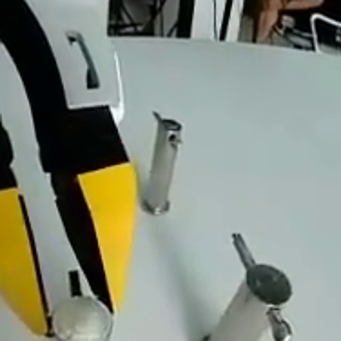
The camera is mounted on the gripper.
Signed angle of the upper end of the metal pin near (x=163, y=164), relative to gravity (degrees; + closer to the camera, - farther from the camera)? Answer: 2
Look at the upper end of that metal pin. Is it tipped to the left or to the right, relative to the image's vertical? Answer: To the right
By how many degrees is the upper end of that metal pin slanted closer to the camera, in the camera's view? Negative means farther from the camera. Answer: 37
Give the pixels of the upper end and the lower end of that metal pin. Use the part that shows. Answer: (x=172, y=116) and (x=153, y=212)
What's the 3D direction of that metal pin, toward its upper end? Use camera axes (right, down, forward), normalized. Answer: (0.17, -0.78, -0.61)
